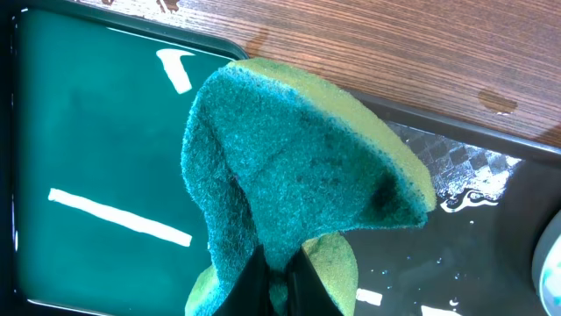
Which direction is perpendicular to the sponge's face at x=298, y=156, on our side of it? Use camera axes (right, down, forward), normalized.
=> (-0.25, 0.26, -0.93)
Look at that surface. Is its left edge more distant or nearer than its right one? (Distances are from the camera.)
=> more distant
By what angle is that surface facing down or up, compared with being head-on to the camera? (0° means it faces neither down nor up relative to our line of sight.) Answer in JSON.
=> {"direction": "down", "degrees": 15}
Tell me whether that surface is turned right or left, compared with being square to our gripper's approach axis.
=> left
